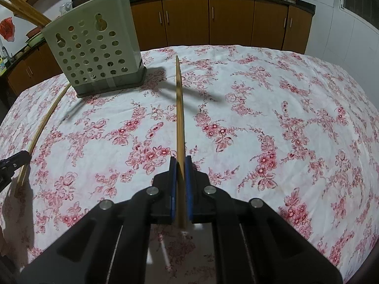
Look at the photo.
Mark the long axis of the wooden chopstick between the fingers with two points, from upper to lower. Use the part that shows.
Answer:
(178, 55) and (183, 228)
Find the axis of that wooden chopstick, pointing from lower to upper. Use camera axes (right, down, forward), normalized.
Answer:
(-0.06, -0.83, 0.56)
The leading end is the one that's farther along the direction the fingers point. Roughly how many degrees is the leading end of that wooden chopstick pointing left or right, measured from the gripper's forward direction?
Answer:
2° left
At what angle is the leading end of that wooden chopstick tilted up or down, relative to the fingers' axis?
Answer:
34° up
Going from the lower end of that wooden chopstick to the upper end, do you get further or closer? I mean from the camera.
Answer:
further
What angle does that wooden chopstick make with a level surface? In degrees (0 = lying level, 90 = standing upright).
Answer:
1°
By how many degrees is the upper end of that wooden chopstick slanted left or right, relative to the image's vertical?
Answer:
2° left
